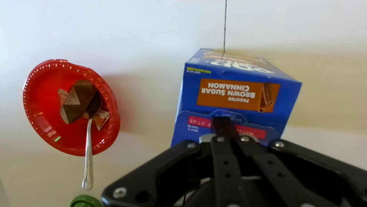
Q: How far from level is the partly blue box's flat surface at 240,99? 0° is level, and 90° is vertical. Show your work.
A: Normal (right, down, forward): (-0.12, 0.31, -0.94)
Up: (-0.17, 0.32, -0.93)
Result: 3 deg
